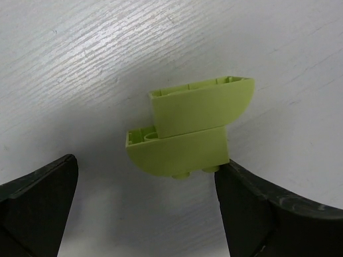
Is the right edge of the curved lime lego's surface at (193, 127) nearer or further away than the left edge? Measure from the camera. further away
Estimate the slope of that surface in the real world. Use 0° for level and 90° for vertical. 4 degrees
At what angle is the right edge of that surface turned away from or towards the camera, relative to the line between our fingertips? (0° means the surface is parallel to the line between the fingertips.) 6 degrees away from the camera
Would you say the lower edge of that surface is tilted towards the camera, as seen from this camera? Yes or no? no
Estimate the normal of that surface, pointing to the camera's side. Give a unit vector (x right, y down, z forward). [0.15, 0.30, -0.94]
